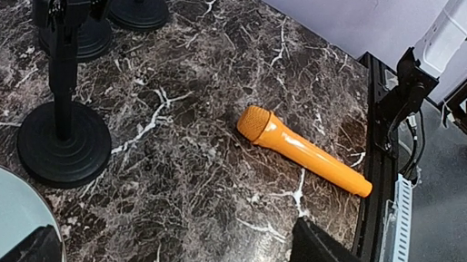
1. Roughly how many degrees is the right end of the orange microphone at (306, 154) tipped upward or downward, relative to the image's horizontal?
downward by 31 degrees
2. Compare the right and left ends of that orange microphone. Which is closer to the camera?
the left end
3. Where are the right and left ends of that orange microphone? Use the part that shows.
(370, 193) and (241, 115)
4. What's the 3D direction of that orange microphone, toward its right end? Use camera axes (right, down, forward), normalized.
x=0.84, y=0.50, z=0.24
